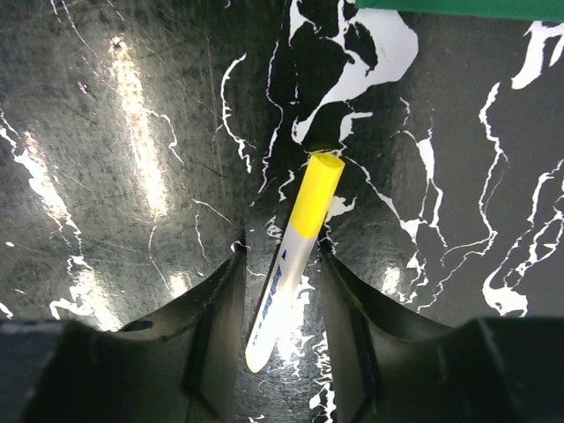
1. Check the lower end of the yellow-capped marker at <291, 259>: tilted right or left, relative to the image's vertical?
Left
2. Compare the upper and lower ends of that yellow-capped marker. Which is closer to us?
The upper end
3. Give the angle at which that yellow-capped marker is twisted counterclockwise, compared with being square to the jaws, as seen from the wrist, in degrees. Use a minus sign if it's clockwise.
-16
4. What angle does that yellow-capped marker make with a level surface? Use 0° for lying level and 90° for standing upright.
0 degrees
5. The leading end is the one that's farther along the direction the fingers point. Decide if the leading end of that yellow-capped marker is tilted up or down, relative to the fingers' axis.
Up
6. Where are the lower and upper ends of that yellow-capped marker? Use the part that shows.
<251, 370> and <329, 154>
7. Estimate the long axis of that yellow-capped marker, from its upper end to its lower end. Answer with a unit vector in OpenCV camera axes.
x=-0.26, y=0.82, z=0.52
